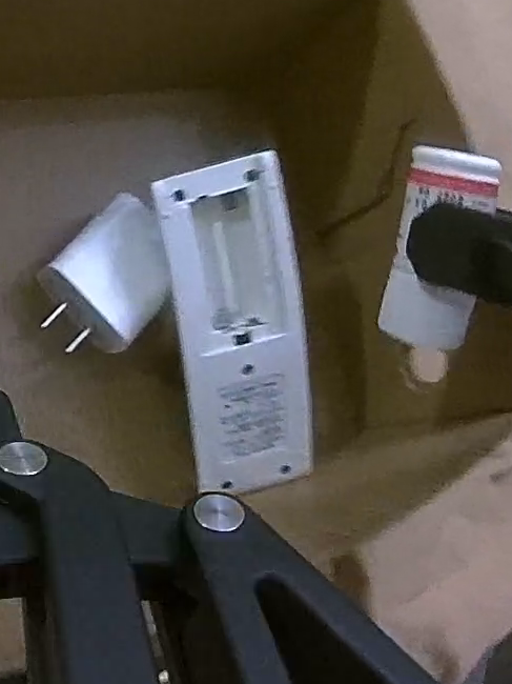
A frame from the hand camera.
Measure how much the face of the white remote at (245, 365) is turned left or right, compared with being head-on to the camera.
right by 16 deg
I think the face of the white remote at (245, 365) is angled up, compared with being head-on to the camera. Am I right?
no
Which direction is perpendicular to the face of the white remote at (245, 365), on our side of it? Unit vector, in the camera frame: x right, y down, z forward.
[0.28, 0.26, -0.92]
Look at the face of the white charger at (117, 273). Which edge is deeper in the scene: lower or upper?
upper
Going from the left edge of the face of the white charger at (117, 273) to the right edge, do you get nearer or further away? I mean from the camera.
further away
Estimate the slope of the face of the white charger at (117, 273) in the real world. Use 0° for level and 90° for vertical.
2 deg
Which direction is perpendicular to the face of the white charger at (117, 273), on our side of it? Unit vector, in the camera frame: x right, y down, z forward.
[0.56, -0.12, -0.82]
